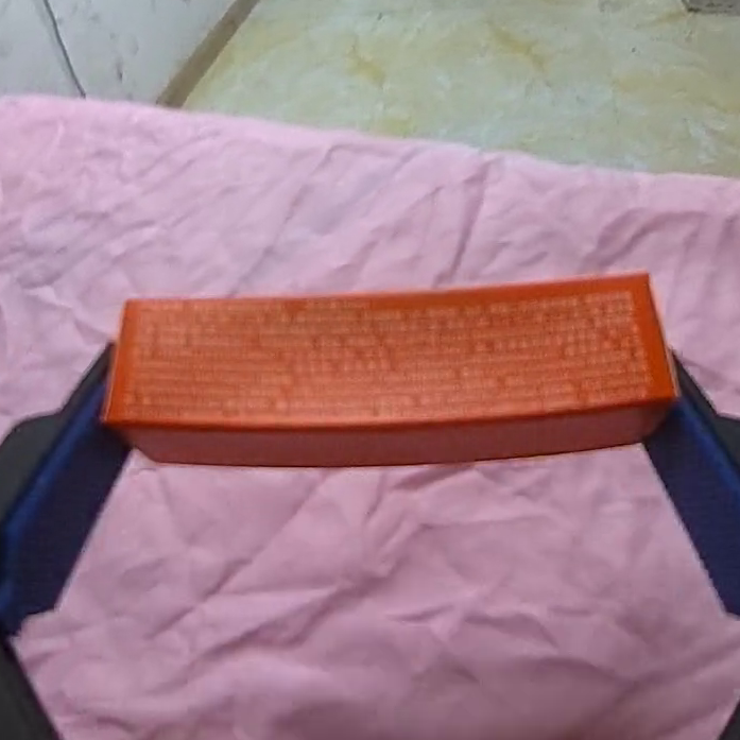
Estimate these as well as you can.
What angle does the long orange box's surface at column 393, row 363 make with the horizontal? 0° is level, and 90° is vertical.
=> 13 degrees
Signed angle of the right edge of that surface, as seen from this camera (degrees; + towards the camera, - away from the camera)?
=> 3
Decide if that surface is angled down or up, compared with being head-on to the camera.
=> up
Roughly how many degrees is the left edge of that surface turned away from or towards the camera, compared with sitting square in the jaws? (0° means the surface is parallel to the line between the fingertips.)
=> 3 degrees away from the camera
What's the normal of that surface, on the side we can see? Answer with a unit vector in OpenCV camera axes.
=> x=-0.08, y=-0.36, z=-0.93
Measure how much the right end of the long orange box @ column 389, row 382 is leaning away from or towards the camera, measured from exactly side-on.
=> 2 degrees towards the camera
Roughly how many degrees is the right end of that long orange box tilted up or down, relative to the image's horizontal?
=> 4 degrees up
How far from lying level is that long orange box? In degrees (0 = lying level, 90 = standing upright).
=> 6 degrees
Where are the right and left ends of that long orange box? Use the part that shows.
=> column 674, row 351 and column 103, row 386
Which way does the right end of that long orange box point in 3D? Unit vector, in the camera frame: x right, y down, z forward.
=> x=1.00, y=-0.06, z=-0.06
